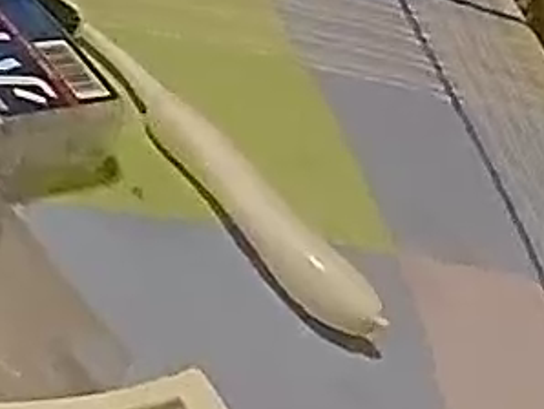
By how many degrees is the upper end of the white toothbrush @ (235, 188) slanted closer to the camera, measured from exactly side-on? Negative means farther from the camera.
-19
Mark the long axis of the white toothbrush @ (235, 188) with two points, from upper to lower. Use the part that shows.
(90, 33) and (369, 352)
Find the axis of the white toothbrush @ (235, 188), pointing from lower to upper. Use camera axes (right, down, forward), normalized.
[-0.65, -0.70, 0.30]
